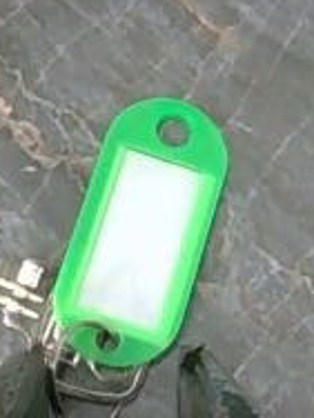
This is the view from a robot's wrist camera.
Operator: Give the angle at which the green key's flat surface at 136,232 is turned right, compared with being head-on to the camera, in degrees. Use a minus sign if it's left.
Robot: 9
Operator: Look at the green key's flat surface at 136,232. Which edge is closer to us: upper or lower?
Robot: The lower edge.
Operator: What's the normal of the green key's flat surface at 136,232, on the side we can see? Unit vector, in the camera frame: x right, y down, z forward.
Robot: x=0.17, y=-0.30, z=-0.94
